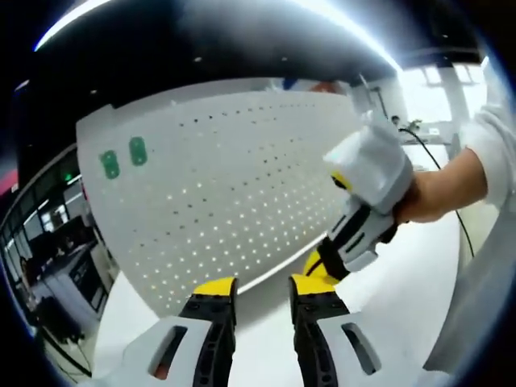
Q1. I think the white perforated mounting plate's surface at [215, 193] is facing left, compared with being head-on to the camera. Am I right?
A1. no

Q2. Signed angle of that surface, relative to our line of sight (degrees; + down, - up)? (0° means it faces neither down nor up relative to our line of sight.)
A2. 4

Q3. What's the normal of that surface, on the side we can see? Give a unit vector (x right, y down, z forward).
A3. x=0.48, y=0.07, z=-0.87

